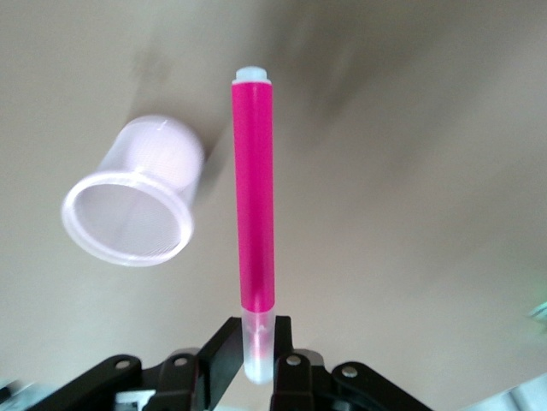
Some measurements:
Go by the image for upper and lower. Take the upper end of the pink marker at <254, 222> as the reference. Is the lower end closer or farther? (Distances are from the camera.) Farther.
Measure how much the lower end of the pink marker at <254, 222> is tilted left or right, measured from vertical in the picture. 1 deg right.
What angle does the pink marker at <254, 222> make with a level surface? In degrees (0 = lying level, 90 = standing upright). 24 deg.
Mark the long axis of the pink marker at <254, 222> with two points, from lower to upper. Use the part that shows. <258, 383> and <251, 67>
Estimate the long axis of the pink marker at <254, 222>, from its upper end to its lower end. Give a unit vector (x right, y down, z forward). (0.00, 0.96, 0.27)
